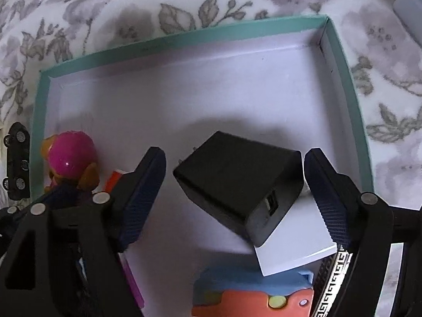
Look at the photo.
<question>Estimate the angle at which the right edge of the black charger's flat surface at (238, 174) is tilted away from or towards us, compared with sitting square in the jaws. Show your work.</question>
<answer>Normal (right, down, forward): (-0.31, -0.66, -0.68)
Line between the fingertips: (1.00, 0.02, -0.09)
Result: 15 deg towards</answer>
